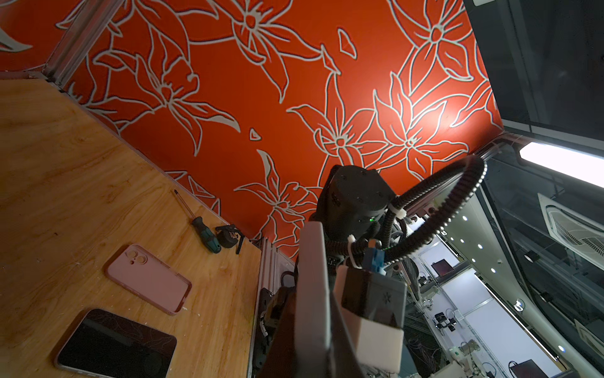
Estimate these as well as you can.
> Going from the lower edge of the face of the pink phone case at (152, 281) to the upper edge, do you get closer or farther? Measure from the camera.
Farther.
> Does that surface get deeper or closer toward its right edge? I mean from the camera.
Deeper.
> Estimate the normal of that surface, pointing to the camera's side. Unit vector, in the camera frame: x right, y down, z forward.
[0.76, -0.60, -0.24]
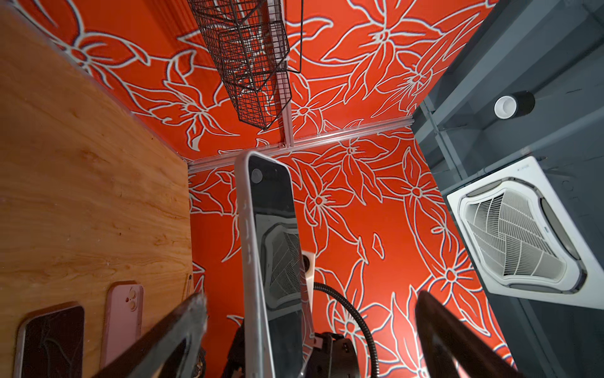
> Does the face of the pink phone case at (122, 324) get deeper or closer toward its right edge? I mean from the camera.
Deeper.
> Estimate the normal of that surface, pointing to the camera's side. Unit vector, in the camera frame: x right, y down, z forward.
[0.98, -0.20, 0.05]
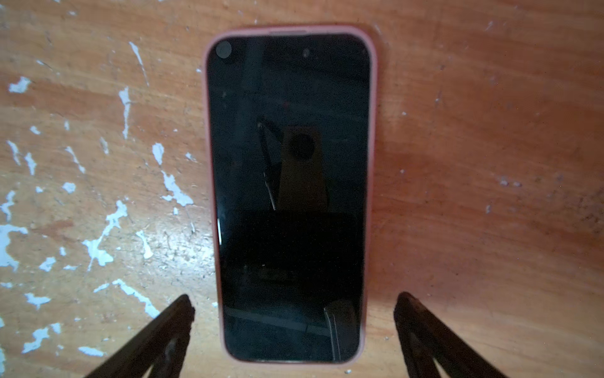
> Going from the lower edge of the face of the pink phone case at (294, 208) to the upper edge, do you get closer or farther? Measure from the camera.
Closer.
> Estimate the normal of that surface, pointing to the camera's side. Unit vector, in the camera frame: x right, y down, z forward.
[0.02, 0.17, -0.99]
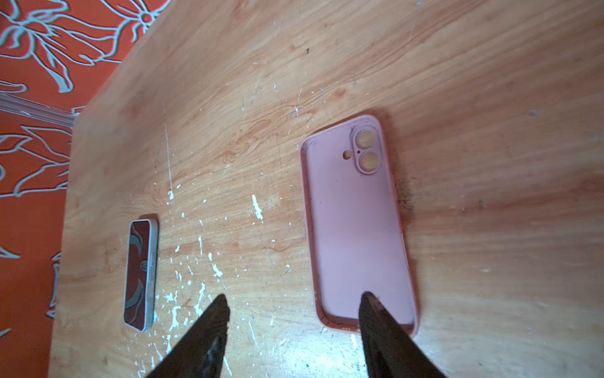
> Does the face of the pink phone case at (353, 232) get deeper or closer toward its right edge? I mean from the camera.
Closer.
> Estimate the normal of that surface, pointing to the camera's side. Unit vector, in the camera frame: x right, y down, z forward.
[-0.50, -0.10, -0.86]
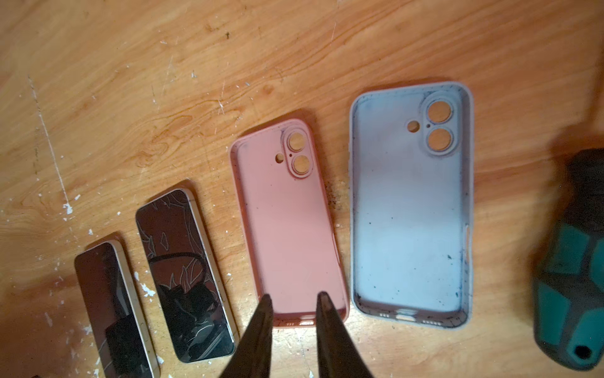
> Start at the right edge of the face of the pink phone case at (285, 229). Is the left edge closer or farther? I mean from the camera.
Farther.
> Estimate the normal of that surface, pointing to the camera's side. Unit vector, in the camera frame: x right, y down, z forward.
[-0.25, 0.05, -0.97]
